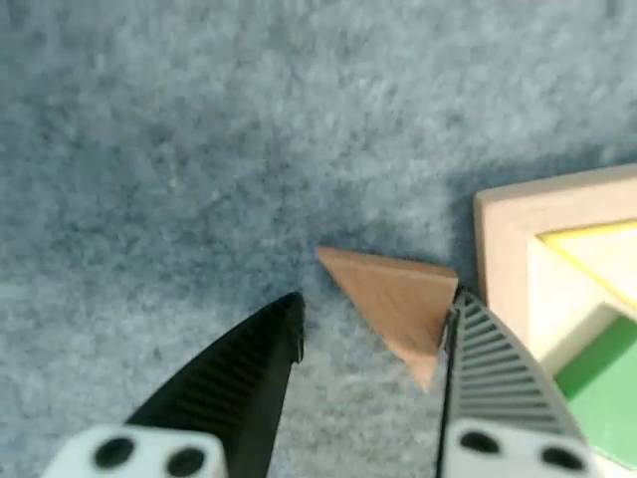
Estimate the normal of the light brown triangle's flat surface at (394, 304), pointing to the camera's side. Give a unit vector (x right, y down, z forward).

[-0.17, 0.46, -0.87]

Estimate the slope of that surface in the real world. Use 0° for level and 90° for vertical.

8 deg.

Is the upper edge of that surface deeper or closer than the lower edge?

Closer.

